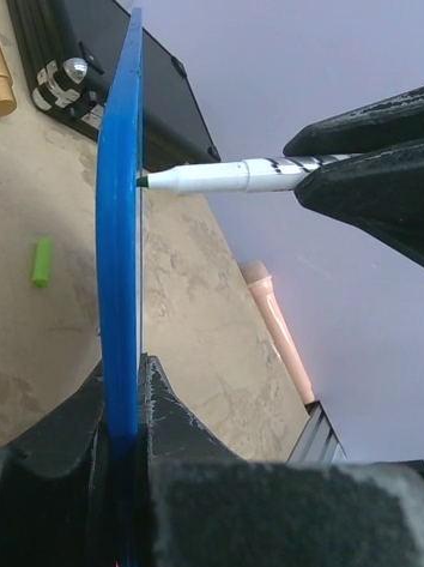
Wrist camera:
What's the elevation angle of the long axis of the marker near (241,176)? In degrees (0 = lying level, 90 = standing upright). 49 deg
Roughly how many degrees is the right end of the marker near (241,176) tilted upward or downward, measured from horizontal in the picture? 6 deg up
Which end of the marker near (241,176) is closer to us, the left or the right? left
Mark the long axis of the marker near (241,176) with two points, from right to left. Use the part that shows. (351,164) and (138,187)
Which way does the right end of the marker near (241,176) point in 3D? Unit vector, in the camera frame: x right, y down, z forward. x=0.96, y=-0.13, z=0.25
